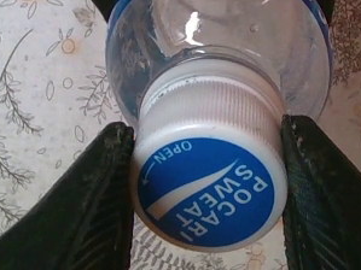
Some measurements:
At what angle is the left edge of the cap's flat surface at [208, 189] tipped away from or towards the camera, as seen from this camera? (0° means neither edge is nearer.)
away by 7 degrees
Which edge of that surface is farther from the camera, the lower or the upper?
lower
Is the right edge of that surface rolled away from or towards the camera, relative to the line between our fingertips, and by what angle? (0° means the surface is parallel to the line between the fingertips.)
towards by 6 degrees
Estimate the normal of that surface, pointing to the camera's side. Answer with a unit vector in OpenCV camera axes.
[-0.14, 0.60, -0.79]
